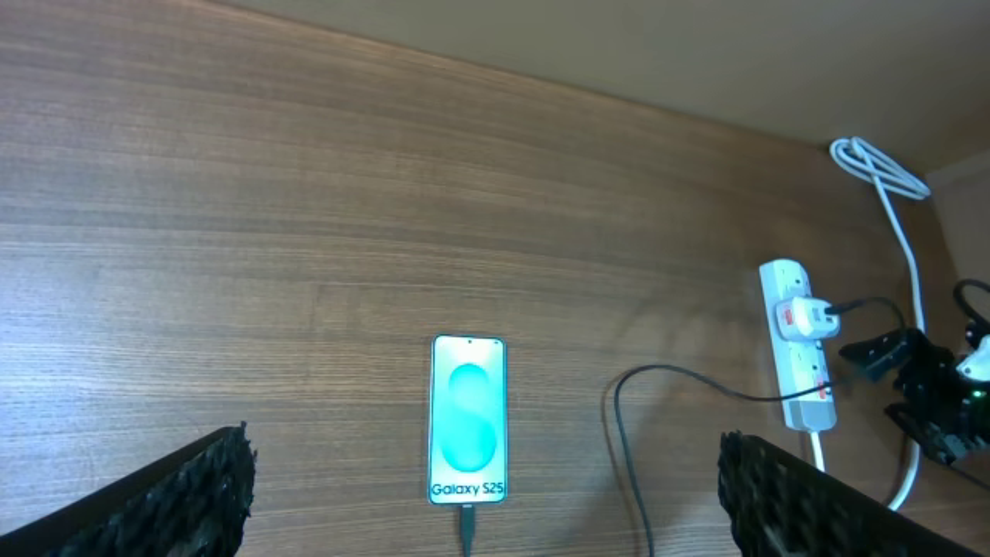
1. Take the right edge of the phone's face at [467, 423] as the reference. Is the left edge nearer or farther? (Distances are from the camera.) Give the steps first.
Normal (right, down, forward): x=0.30, y=-0.30, z=-0.91
Result: nearer
